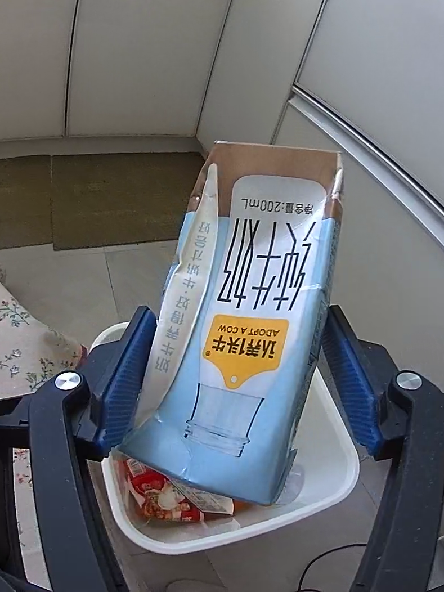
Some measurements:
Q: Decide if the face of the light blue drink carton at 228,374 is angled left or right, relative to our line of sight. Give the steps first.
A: Normal (right, down, forward): x=-0.29, y=-0.34, z=-0.89
Result: left
